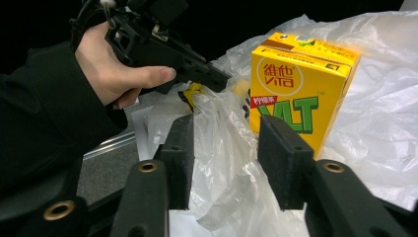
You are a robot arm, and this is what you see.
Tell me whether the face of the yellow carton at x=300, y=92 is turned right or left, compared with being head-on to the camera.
Left.
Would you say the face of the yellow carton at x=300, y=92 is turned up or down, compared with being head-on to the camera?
Down.
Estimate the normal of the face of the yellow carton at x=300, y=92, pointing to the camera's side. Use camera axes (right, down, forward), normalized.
[-0.61, 0.59, -0.53]
